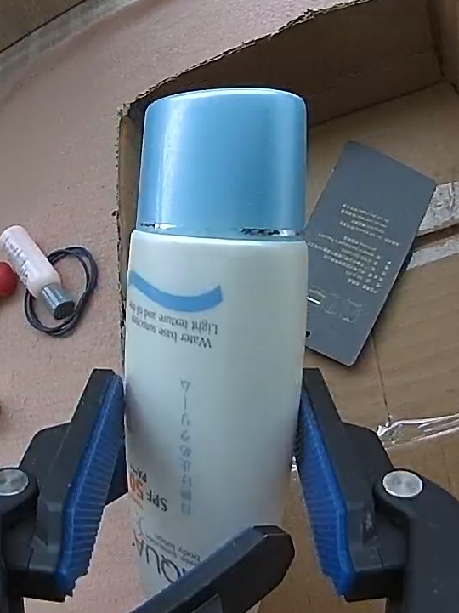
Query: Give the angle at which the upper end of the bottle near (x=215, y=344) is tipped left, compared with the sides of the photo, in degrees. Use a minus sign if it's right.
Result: -5
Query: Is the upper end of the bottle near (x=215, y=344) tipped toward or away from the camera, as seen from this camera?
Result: Toward
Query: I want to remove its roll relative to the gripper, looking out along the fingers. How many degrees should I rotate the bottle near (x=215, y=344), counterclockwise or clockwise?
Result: Turn it counterclockwise by 4°
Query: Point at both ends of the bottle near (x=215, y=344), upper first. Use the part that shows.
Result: (x=235, y=86) and (x=192, y=599)
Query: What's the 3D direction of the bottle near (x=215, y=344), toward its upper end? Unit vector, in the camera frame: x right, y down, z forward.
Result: x=0.08, y=-0.98, z=-0.18
